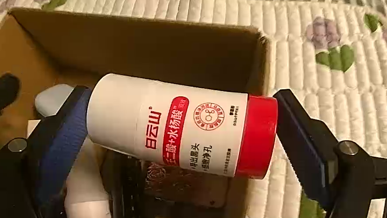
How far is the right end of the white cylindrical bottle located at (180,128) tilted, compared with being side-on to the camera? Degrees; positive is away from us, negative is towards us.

-13

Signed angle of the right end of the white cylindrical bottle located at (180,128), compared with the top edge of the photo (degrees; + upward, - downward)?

-11

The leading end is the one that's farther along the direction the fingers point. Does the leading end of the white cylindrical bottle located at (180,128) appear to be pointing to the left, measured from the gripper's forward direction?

Yes

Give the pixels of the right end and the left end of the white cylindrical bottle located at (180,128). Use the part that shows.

(274,142) and (88,105)

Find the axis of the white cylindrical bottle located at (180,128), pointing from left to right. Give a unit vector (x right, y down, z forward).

x=0.97, y=0.17, z=-0.16

